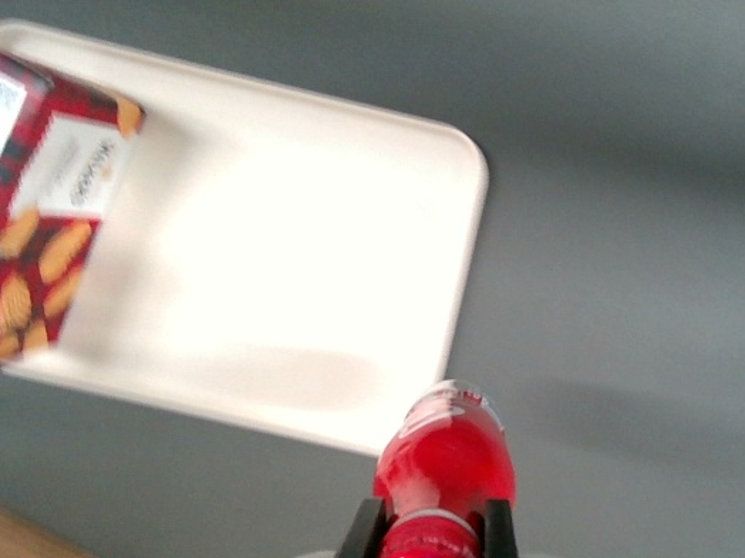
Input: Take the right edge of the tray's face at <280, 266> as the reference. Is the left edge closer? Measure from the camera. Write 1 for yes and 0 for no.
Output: 0
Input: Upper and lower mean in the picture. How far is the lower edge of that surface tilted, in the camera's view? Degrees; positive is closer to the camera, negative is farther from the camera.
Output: -4
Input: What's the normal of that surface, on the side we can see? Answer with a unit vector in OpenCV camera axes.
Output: [-0.17, 0.09, -0.98]
